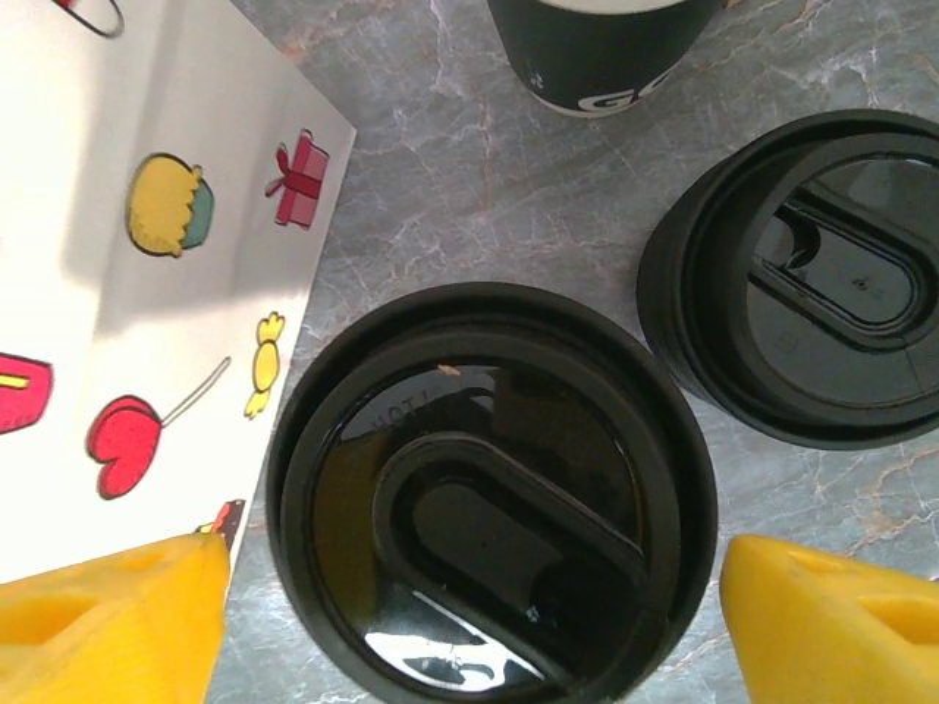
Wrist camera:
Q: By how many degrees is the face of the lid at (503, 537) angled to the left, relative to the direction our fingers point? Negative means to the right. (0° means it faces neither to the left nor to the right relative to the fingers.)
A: 10
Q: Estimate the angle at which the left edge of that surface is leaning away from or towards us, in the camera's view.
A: 7° away.
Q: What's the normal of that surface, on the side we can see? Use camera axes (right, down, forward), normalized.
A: [-0.17, 0.02, -0.99]
